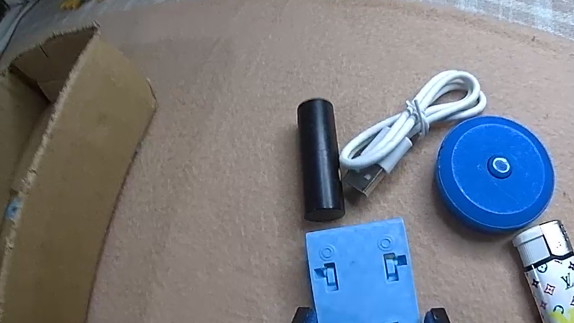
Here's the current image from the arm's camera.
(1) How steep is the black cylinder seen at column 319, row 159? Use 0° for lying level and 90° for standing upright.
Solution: 2°.
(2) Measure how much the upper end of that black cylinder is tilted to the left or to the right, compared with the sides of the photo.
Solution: Left by 3°.
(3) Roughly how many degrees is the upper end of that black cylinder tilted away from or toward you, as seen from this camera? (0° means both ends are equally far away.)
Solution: Away by 26°.
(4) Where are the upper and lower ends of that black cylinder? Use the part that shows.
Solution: column 316, row 98 and column 323, row 221
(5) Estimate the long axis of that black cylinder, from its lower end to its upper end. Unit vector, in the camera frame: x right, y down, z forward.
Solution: x=-0.03, y=-0.91, z=0.42
